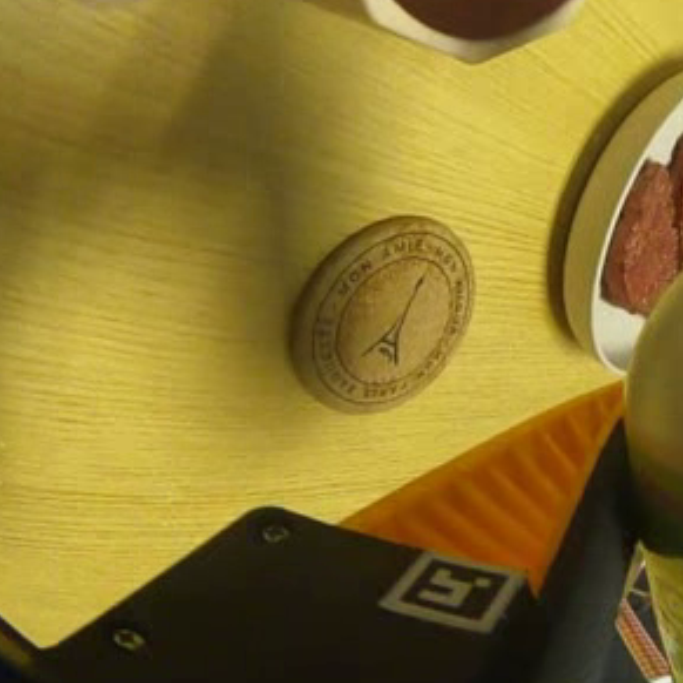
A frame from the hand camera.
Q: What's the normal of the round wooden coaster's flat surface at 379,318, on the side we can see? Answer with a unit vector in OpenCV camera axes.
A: (0.59, 0.38, -0.72)
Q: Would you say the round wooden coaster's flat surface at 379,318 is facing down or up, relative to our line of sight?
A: down
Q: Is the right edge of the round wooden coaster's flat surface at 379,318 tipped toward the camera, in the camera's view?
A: nope
